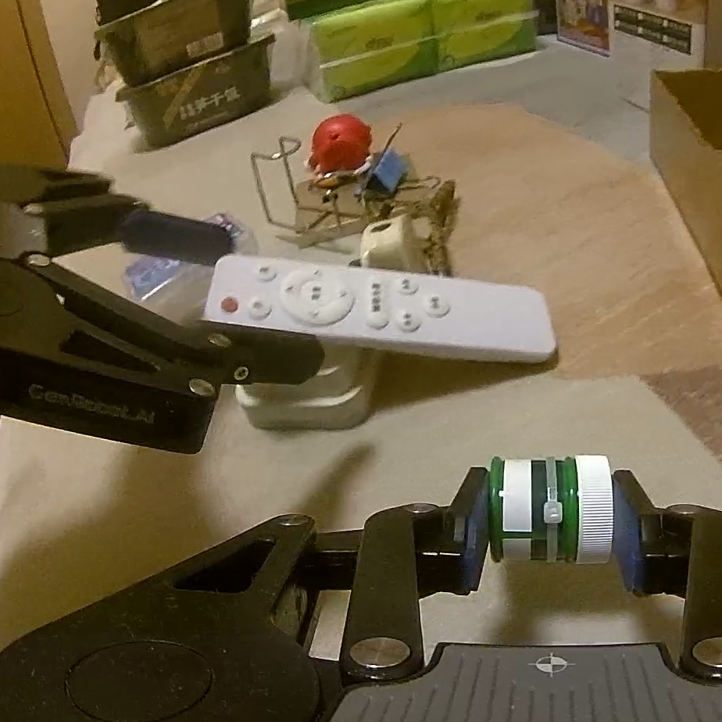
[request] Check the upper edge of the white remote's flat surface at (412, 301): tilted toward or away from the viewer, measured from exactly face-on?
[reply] away
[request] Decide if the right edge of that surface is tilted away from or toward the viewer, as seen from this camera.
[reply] away
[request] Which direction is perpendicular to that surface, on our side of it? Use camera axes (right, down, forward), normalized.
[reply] (0.14, -0.52, -0.84)
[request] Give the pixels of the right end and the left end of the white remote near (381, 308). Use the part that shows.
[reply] (557, 332) and (207, 284)
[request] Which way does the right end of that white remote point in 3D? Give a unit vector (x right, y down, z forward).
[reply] (0.99, 0.11, 0.09)
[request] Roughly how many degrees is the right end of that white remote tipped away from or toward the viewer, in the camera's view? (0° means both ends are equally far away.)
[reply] 7° away
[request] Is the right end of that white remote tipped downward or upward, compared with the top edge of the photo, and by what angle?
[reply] 8° down
